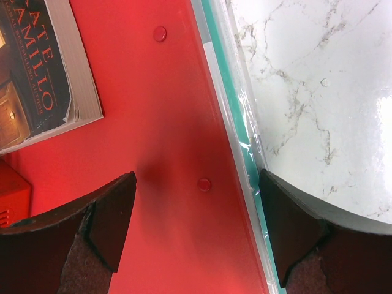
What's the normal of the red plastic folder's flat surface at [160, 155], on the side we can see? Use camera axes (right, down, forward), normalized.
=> (-0.34, 0.17, -0.93)
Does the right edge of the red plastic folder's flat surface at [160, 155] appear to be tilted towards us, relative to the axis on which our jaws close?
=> yes
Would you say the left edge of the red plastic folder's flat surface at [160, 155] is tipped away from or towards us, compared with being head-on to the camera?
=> away
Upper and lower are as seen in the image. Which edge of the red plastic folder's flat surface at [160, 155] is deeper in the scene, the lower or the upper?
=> lower
